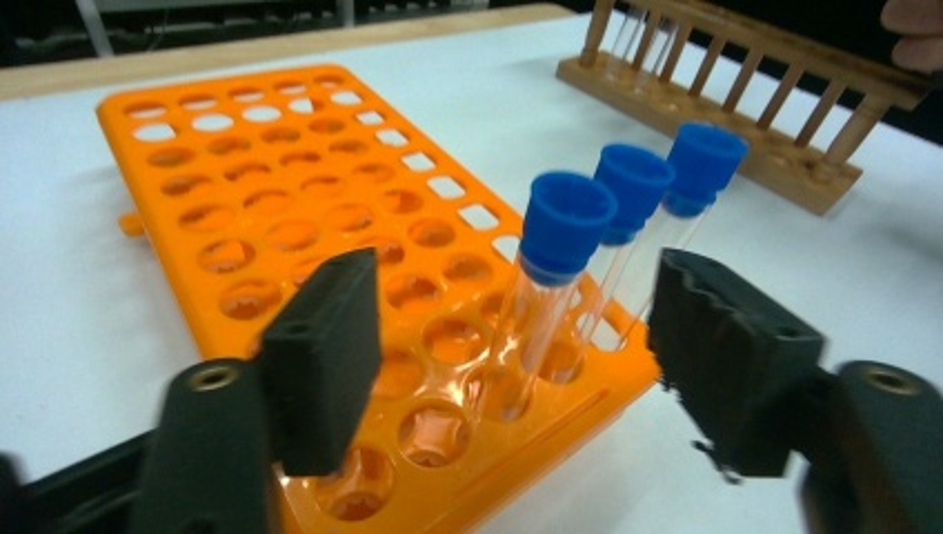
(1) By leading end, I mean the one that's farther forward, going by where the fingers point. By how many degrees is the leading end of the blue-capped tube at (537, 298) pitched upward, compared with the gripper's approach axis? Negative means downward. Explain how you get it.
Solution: Ends: lower (492, 420); upper (581, 176)
Axis, upper to lower (right, down, forward): x=-0.14, y=0.69, z=0.71
Fingers: x=0.00, y=-0.30, z=0.95
Result: -62
